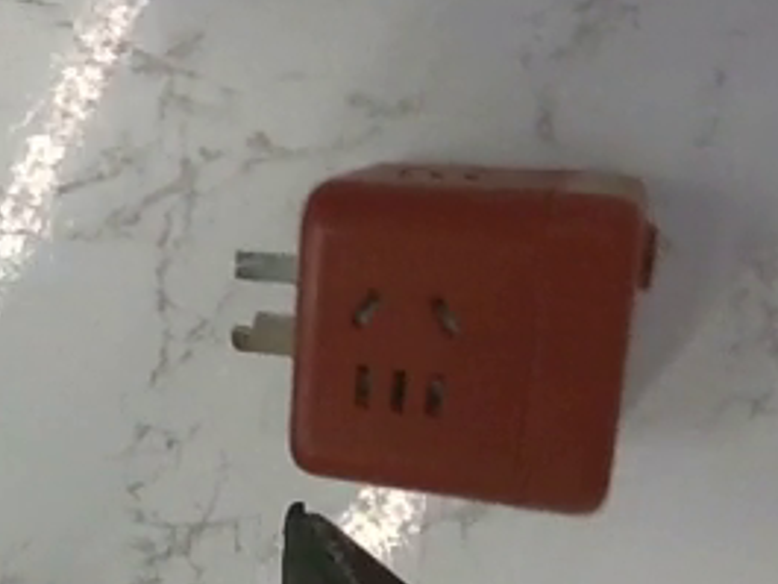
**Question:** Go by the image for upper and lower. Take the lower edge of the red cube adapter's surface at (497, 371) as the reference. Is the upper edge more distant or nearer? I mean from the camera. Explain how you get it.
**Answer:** Normal (right, down, forward): [-0.21, 0.20, -0.96]
Result: Nearer

